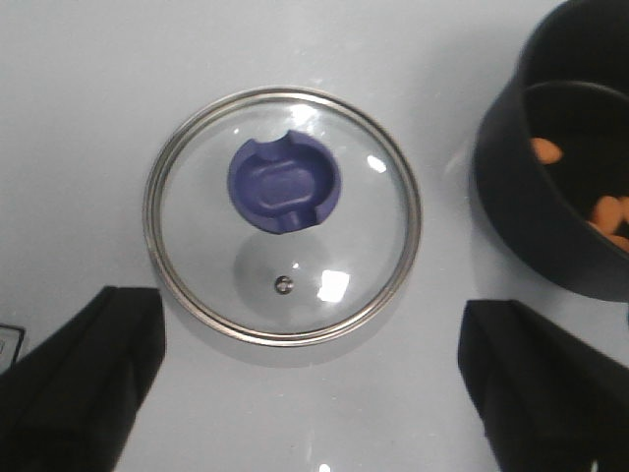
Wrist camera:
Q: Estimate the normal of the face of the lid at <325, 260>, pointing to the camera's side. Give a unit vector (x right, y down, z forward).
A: [0.04, -0.25, -0.97]
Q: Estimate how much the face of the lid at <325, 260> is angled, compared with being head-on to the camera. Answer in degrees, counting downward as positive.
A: -12
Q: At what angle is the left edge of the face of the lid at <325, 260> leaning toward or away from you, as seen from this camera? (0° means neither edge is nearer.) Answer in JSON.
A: {"direction": "toward", "degrees": 4}
